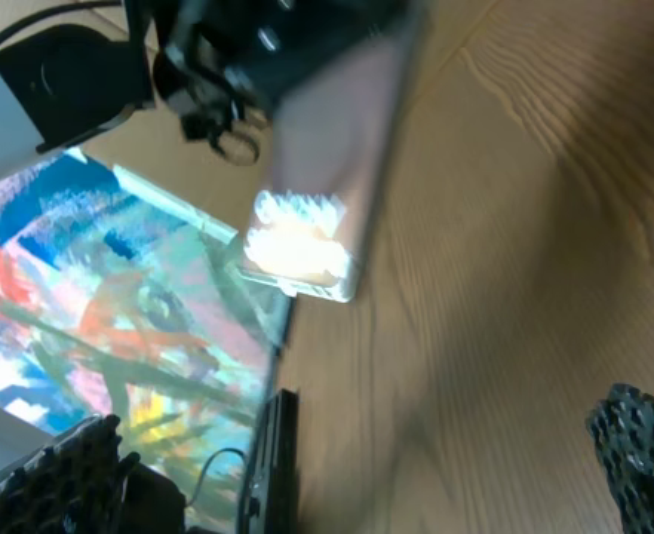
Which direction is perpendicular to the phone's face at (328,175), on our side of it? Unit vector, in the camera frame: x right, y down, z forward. x=-0.69, y=-0.19, z=-0.70
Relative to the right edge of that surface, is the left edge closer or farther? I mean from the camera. Farther.
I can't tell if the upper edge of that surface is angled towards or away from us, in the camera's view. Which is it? Away.
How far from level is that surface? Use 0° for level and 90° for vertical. 27°.
